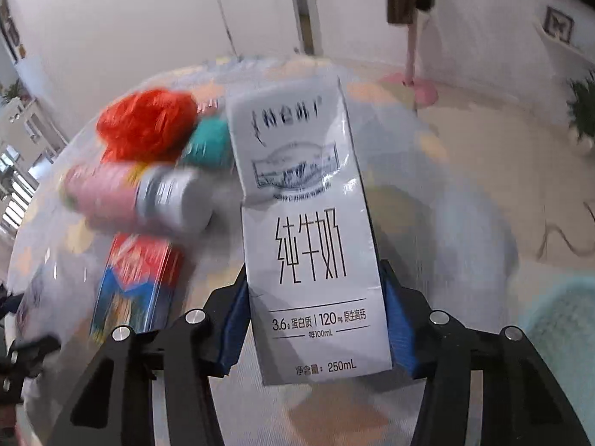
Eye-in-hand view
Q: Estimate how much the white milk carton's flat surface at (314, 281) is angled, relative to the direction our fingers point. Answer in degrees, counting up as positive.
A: 35
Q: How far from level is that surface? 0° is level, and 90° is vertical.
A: 12 degrees
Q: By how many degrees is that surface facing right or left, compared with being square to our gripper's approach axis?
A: 5 degrees left
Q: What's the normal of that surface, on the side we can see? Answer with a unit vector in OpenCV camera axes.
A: [-0.14, -0.27, -0.95]
